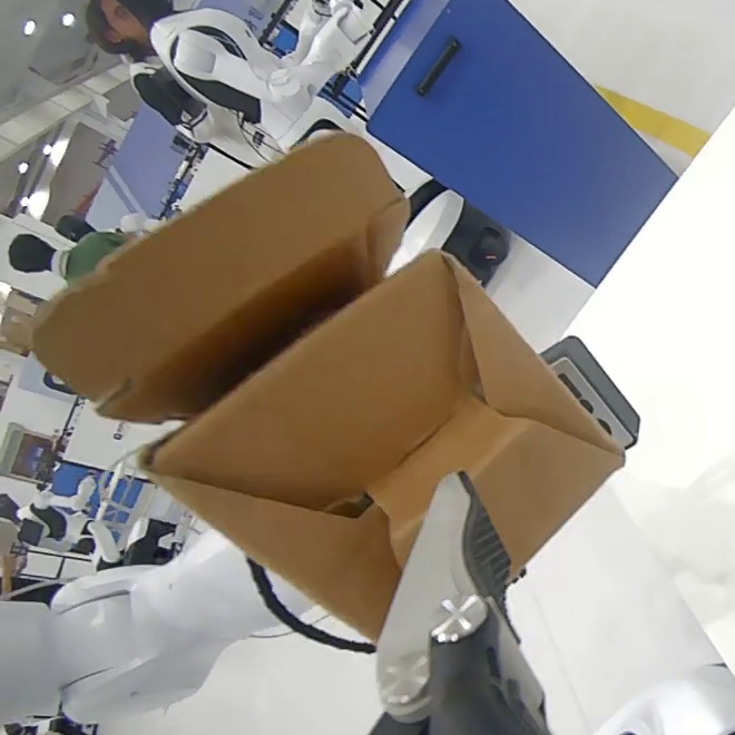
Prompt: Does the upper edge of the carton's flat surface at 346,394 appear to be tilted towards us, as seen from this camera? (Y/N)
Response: Y

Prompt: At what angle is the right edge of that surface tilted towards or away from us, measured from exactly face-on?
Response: 16° away

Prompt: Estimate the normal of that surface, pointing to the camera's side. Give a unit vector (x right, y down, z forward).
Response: [0.28, 0.25, -0.92]

